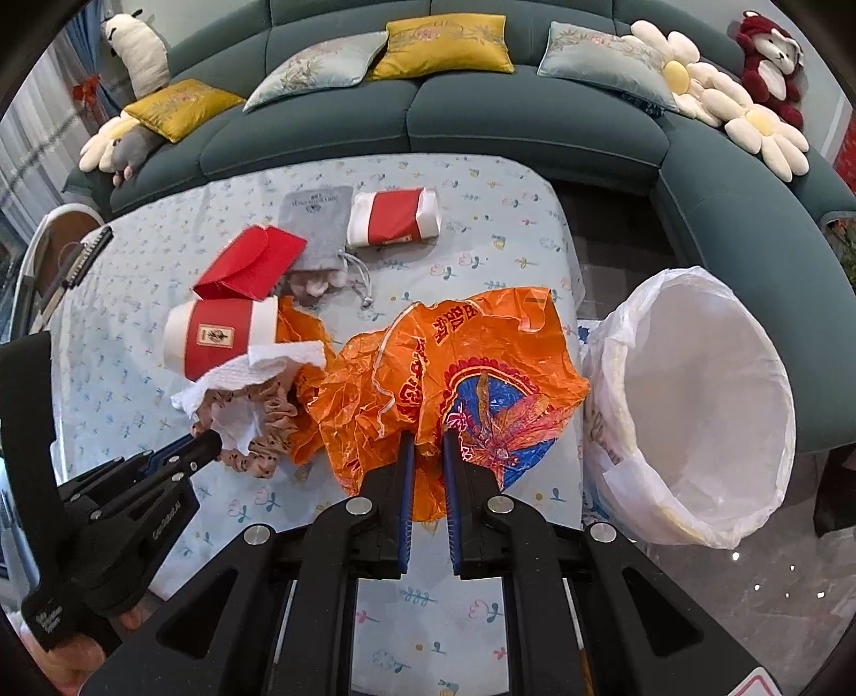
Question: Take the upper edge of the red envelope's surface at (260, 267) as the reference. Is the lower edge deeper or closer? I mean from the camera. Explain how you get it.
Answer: Normal (right, down, forward): [0.46, -0.52, -0.72]
Result: Closer

